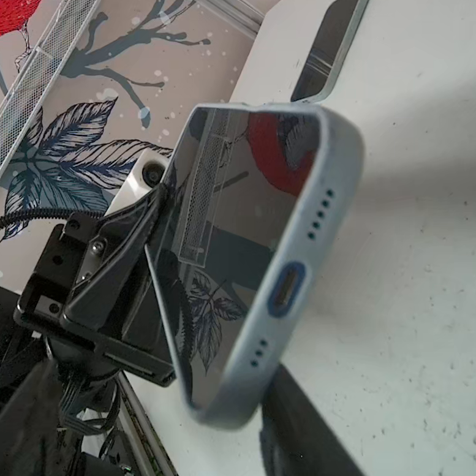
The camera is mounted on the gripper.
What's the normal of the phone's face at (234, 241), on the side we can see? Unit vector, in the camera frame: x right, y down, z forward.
(-0.87, -0.32, -0.37)
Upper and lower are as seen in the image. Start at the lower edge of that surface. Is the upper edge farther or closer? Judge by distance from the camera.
farther
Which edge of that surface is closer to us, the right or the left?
the right edge
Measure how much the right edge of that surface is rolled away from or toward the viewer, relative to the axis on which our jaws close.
toward the viewer by 67 degrees
